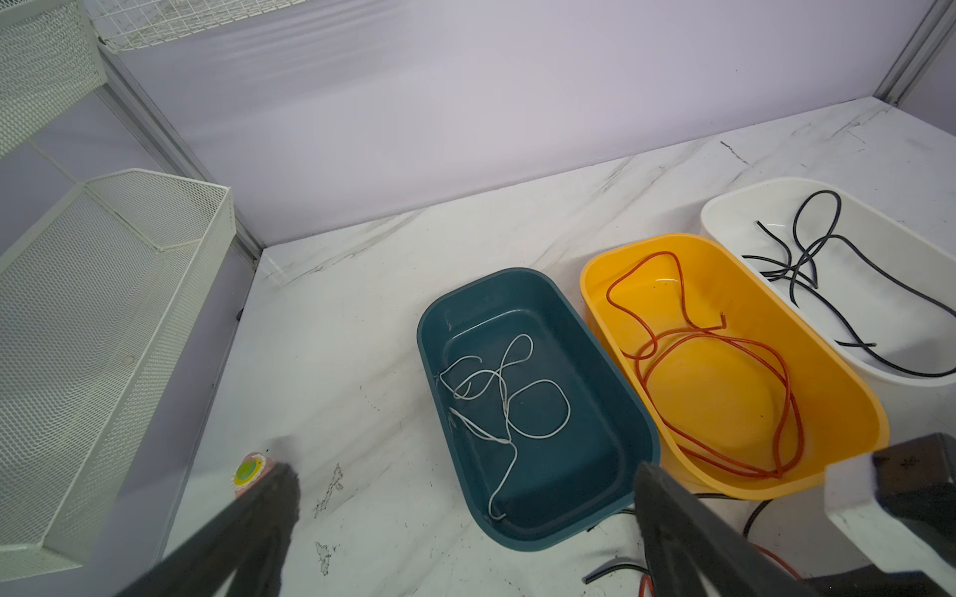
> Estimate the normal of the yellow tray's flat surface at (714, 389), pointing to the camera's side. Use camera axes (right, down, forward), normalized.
x=-0.15, y=-0.61, z=-0.78
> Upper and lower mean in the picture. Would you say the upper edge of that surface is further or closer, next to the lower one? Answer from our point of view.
Further
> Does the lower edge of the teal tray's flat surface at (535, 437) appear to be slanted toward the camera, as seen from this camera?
Yes
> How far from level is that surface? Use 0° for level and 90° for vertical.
1 degree
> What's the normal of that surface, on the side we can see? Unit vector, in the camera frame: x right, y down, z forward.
x=-0.14, y=-0.61, z=-0.78
